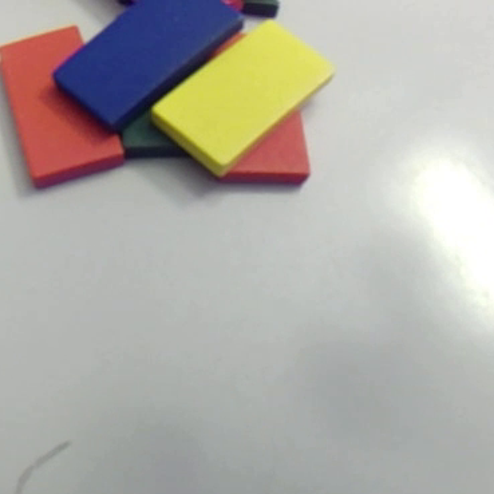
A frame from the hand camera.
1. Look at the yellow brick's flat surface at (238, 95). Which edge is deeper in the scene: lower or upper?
The upper edge
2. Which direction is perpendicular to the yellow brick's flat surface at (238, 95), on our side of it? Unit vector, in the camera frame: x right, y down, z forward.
x=0.18, y=-0.31, z=-0.93
